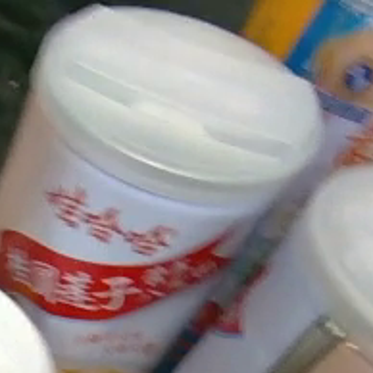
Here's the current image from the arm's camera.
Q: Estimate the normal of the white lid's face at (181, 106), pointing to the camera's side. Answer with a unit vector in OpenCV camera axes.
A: x=0.40, y=-0.68, z=-0.62
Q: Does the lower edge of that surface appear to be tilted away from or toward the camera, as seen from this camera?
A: Toward
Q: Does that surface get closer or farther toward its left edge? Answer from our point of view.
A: Closer
